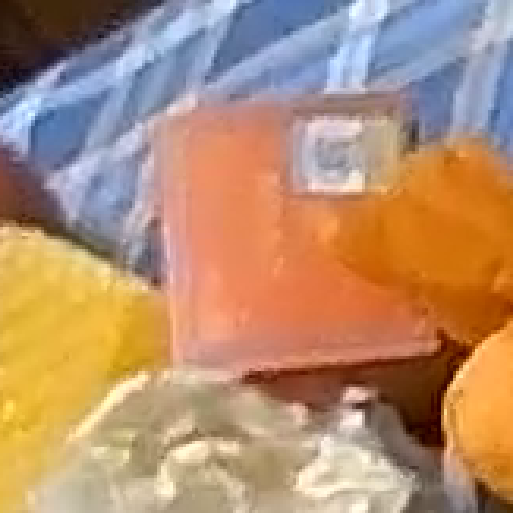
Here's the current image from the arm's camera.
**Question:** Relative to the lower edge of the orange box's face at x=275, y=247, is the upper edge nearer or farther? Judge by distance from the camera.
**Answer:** Farther.

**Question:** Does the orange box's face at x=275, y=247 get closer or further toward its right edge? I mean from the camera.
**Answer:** Closer.

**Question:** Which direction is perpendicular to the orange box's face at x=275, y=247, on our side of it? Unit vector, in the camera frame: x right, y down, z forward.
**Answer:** x=-0.18, y=-0.35, z=-0.92

